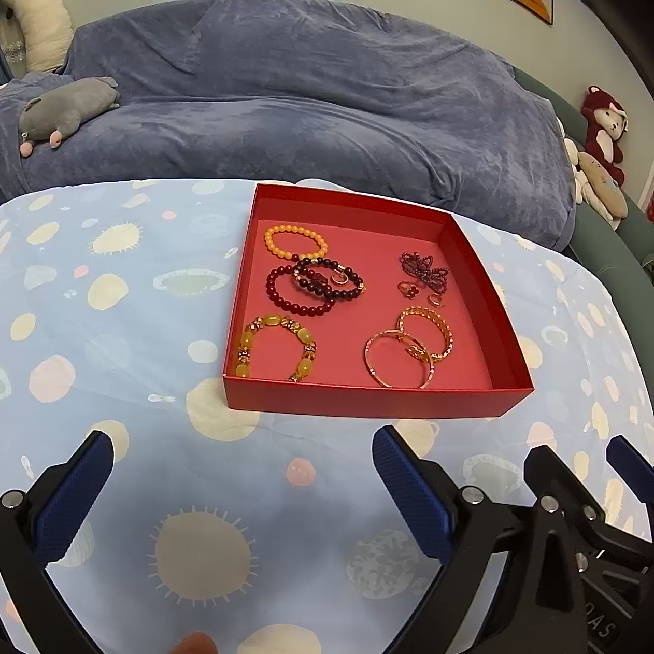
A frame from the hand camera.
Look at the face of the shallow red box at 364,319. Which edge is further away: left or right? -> Right.
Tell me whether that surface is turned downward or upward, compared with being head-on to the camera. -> Up.
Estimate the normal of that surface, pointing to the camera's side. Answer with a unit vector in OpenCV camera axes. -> [0.20, -0.60, -0.77]
